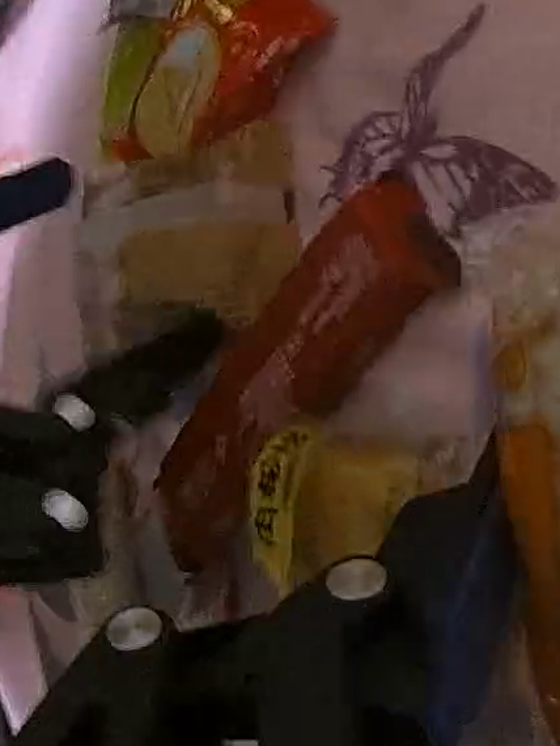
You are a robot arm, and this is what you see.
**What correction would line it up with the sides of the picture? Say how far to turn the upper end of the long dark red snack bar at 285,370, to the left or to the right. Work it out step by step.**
Ends: upper 432,204; lower 150,541
Result: Turn it left by 40 degrees.

